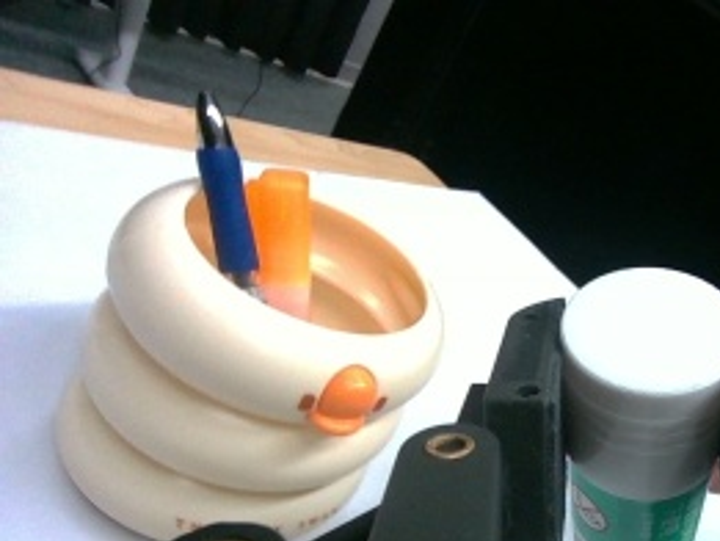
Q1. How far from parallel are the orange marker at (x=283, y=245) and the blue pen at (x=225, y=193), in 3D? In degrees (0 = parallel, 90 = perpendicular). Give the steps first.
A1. Ends: lower (x=285, y=319); upper (x=281, y=169)
Axis, upper to lower (right, down, forward): [-0.03, 0.96, 0.27]
Other ends: upper (x=206, y=92); lower (x=242, y=286)
Other axis, lower to upper: [-0.10, -0.98, -0.17]
Result: 9°

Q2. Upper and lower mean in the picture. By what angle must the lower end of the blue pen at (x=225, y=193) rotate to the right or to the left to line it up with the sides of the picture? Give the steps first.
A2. Ends: lower (x=242, y=286); upper (x=206, y=92)
Result: Turn it left by 10°

